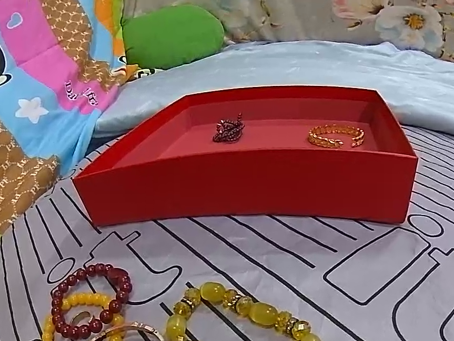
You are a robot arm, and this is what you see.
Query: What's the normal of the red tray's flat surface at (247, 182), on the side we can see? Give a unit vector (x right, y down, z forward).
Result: [-0.24, 0.47, -0.85]
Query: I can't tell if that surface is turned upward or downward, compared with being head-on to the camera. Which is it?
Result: Down.
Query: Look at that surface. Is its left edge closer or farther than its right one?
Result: Farther.
